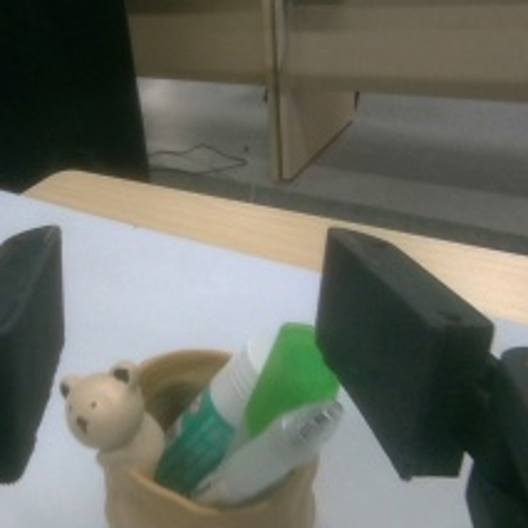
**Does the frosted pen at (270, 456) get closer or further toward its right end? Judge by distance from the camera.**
Closer

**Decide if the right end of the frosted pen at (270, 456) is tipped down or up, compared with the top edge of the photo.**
Up

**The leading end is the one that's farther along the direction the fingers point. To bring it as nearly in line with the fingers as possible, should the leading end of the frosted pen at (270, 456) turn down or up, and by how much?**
Turn it 56° up

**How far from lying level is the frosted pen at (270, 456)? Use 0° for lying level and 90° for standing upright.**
61°

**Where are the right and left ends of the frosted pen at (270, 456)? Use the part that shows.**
(340, 407) and (200, 506)

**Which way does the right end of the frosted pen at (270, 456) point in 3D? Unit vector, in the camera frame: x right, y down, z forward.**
x=0.37, y=-0.55, z=-0.75

